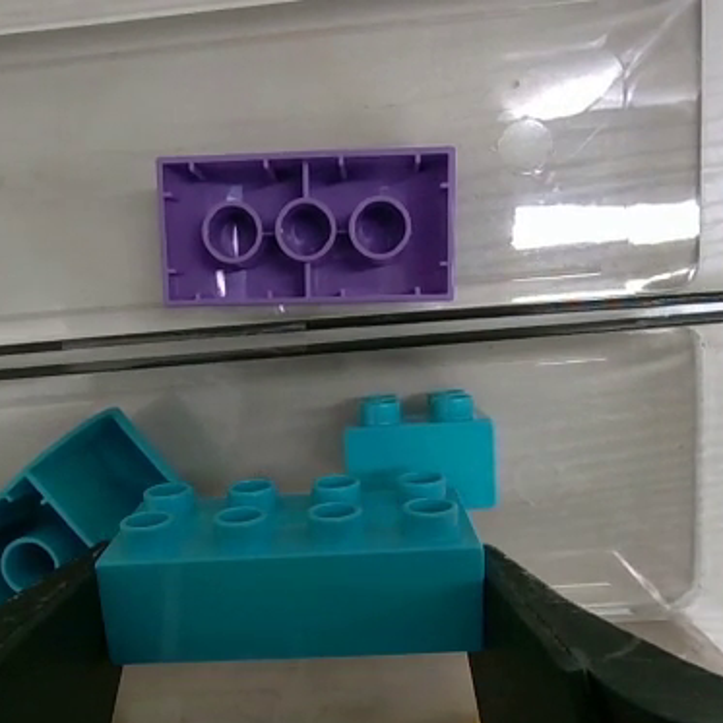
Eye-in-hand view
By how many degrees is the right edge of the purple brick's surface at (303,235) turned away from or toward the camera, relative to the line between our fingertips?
Toward by 1 deg
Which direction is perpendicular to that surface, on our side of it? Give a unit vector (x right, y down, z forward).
x=0.03, y=0.10, z=-0.99
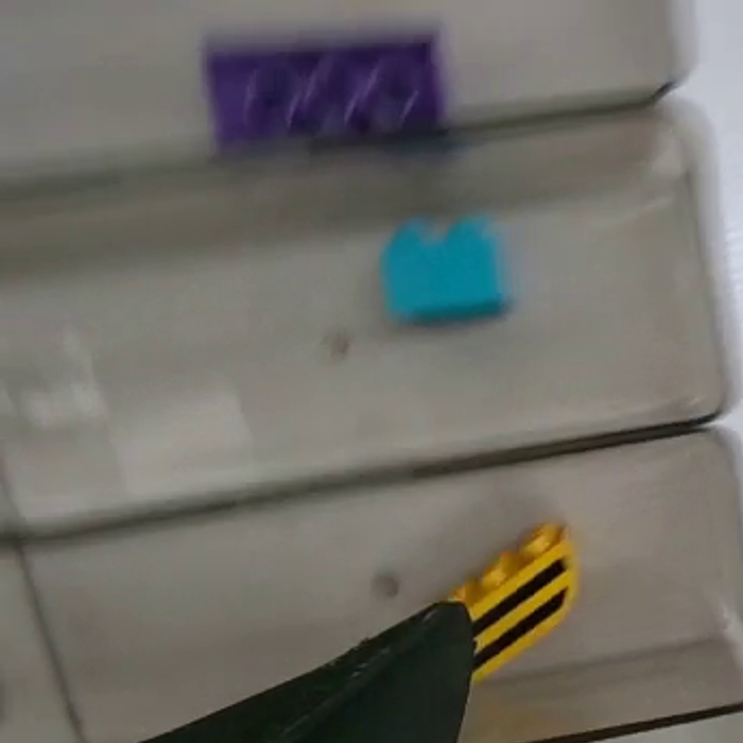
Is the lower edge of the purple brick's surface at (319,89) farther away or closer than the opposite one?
Closer
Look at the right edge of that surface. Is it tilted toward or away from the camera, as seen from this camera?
Toward
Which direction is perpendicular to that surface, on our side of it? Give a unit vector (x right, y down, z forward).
x=-0.28, y=-0.13, z=-0.95
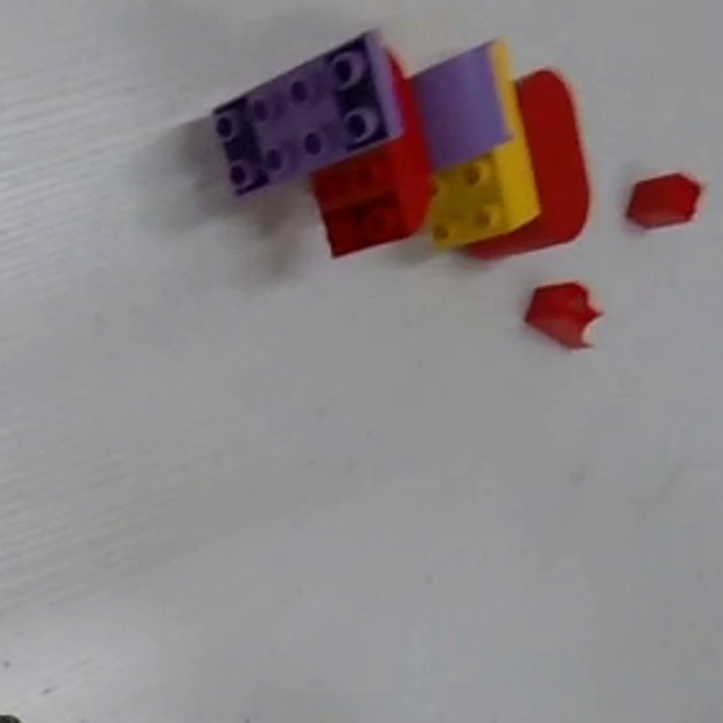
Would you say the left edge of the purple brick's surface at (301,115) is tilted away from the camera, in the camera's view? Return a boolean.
True
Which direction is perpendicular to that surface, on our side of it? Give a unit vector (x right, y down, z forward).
x=-0.53, y=0.35, z=-0.77
